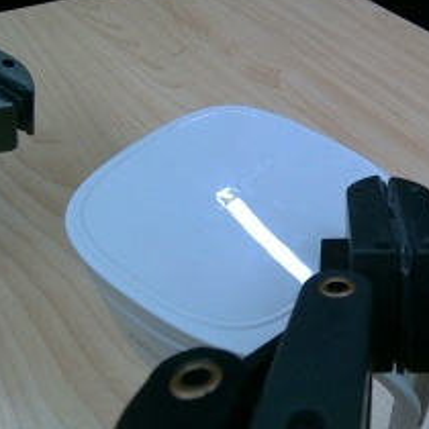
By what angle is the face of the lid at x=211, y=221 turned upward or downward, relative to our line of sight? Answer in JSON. {"direction": "up", "degrees": 38}
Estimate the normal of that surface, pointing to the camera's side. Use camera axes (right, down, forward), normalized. [-0.09, -0.62, -0.78]
